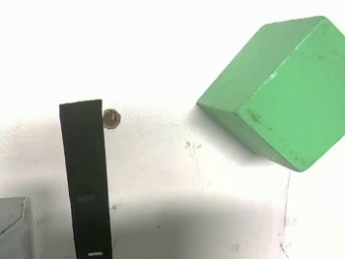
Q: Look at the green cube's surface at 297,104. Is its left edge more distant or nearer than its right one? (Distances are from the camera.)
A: Nearer
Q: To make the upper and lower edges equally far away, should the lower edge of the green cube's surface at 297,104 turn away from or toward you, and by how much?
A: Turn it 11° toward me
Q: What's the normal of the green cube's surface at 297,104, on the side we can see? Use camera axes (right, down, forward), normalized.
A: [0.31, 0.18, -0.93]
